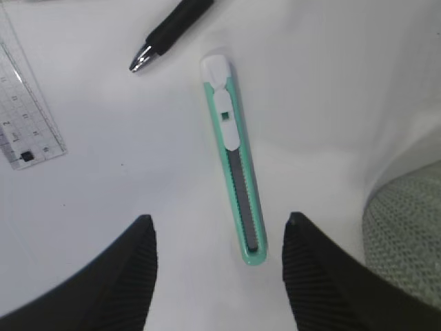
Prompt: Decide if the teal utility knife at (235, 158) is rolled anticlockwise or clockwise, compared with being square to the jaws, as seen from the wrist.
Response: anticlockwise

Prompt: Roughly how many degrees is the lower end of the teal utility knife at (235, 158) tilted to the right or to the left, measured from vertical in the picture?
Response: to the right by 12 degrees

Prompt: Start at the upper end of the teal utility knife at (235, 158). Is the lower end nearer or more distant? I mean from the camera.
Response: more distant

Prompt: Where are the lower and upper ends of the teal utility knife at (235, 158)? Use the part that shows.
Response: (257, 264) and (214, 54)

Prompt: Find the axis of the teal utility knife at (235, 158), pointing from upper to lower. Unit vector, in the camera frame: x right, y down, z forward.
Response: [0.21, 0.91, 0.36]

